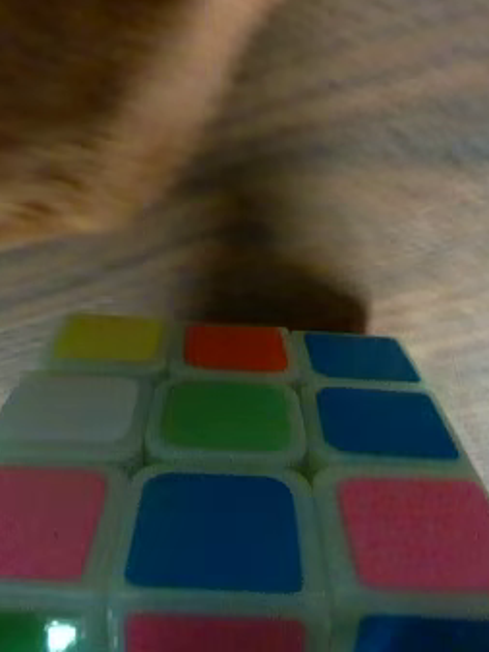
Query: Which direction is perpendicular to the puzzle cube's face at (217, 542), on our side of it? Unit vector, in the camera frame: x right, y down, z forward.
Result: [0.06, -0.88, -0.48]
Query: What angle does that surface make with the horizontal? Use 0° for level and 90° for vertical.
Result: 77°
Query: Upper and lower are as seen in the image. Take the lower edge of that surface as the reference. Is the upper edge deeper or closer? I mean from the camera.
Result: deeper
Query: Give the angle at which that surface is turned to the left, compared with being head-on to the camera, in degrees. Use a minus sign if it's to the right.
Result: -3
